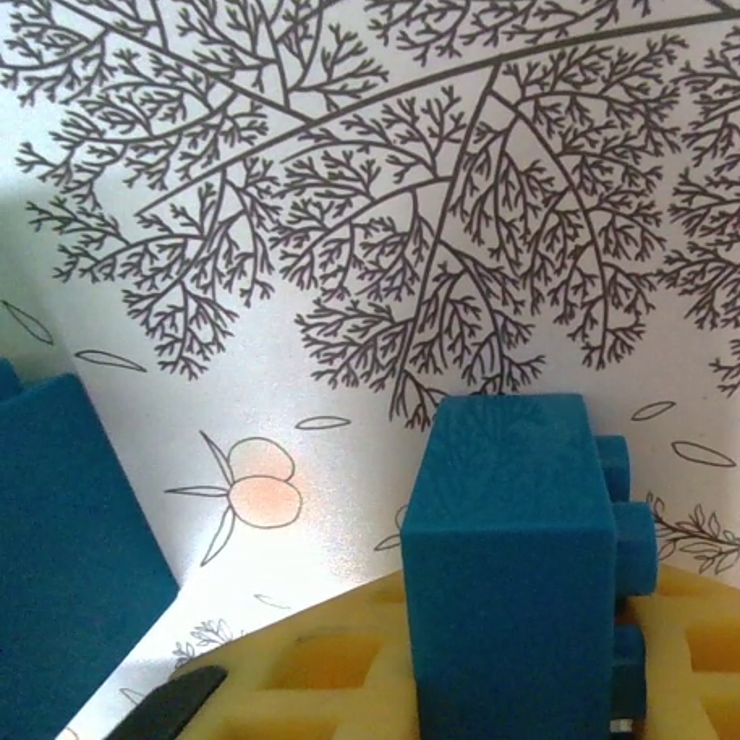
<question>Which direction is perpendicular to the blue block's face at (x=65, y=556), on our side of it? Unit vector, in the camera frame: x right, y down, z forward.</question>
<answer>(0.92, -0.20, -0.34)</answer>
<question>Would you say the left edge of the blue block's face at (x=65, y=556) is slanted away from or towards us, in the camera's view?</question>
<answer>towards</answer>
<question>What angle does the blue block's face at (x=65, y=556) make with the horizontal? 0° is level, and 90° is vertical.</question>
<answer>90°</answer>
